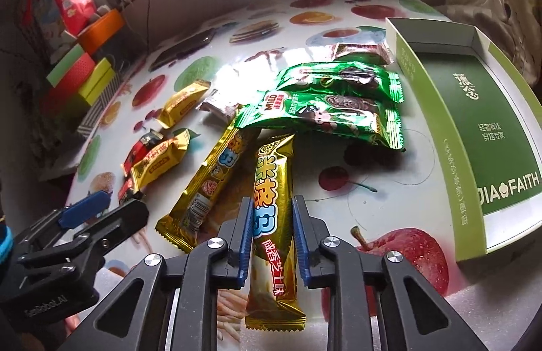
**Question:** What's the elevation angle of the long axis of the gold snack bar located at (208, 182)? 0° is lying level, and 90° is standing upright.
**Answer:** 6°

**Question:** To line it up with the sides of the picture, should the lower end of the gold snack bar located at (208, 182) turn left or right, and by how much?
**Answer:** turn it 31° right

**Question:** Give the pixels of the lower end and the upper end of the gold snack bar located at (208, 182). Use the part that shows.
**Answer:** (173, 244) and (246, 121)

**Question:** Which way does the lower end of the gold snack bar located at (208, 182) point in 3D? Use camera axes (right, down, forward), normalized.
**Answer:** (-0.47, 0.86, -0.18)

